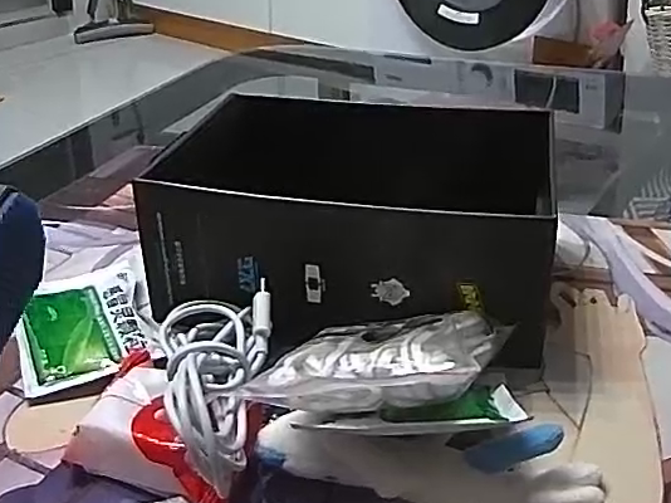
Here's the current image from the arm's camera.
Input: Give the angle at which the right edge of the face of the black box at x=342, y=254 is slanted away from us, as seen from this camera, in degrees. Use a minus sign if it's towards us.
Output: -17
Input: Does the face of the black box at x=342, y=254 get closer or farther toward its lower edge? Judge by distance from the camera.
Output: Farther.
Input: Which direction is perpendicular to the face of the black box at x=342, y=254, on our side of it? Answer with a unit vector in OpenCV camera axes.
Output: x=-0.26, y=0.50, z=-0.82
